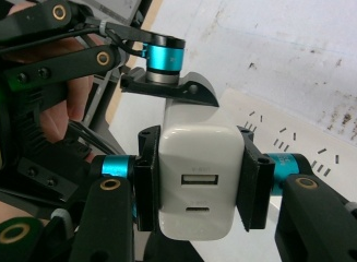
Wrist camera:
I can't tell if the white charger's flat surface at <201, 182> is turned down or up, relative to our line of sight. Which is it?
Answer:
Down
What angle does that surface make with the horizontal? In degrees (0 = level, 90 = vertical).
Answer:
57°
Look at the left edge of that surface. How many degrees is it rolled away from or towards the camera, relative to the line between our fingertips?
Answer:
Towards by 1°
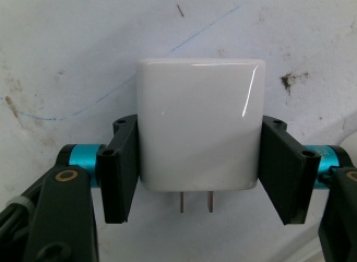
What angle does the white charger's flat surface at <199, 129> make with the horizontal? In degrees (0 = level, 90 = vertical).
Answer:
3°
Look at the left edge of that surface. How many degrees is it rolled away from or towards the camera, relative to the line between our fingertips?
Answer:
0°
